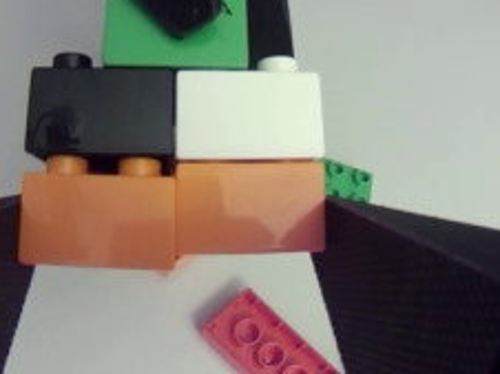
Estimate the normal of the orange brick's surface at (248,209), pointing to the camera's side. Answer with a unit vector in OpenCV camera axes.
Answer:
(0.20, -0.05, -0.98)
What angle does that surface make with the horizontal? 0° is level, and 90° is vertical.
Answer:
26 degrees
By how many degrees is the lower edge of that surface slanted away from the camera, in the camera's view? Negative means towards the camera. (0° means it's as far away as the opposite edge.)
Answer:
0
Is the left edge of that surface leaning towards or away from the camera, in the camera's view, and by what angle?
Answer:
12 degrees towards the camera
